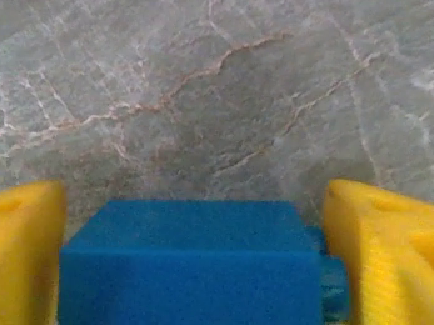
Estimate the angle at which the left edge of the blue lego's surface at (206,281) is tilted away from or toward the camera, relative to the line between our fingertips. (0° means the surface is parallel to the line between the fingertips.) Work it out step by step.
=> Normal (right, down, forward): (0.02, 0.10, -1.00)
Line between the fingertips: (1.00, -0.01, 0.04)
Result: 2° away.
